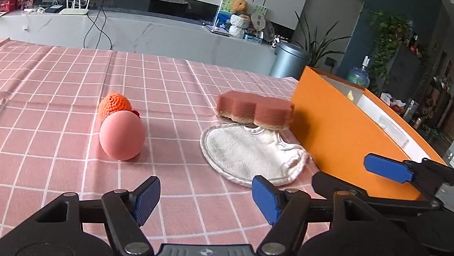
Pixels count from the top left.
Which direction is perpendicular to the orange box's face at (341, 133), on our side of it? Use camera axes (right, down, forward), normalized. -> (-0.91, -0.07, -0.41)
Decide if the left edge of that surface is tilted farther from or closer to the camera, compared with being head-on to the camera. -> Farther.
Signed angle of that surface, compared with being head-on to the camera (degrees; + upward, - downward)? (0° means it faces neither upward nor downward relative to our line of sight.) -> 4
